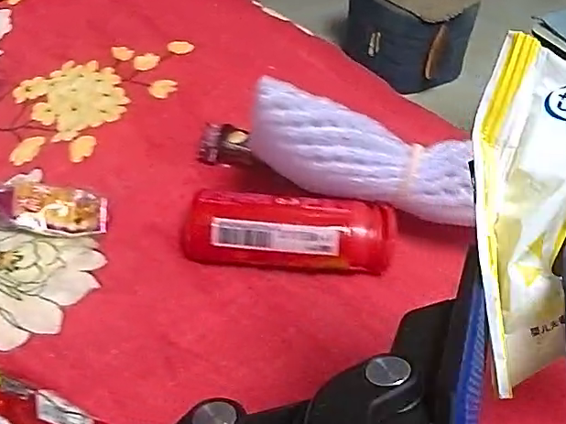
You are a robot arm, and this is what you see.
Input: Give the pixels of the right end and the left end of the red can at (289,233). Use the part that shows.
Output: (395,241) and (183,221)
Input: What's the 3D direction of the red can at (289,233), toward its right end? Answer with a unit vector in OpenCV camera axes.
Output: (1.00, 0.09, -0.03)
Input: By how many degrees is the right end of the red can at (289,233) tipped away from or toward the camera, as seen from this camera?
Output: 1 degree toward.
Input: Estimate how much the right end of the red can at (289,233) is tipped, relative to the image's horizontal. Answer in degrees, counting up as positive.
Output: -6
